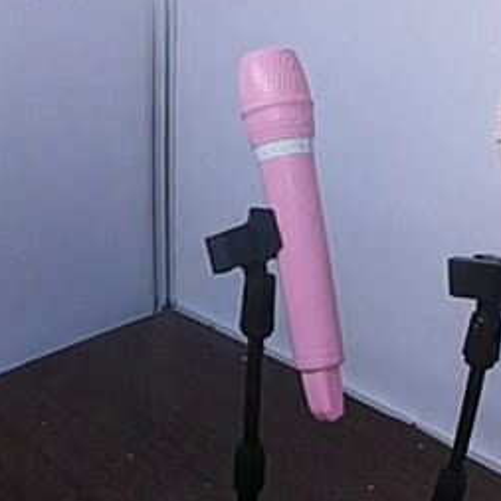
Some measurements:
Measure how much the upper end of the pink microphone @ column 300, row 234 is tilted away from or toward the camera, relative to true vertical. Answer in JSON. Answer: {"direction": "away", "degrees": 18}
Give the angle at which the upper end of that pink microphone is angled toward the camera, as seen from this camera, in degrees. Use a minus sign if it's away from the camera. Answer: -1
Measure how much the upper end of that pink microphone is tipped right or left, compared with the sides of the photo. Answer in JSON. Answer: {"direction": "left", "degrees": 10}
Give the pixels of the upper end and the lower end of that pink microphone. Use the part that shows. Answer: column 265, row 49 and column 332, row 421
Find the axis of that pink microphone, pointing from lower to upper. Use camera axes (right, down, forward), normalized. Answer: (-0.18, -0.98, 0.00)
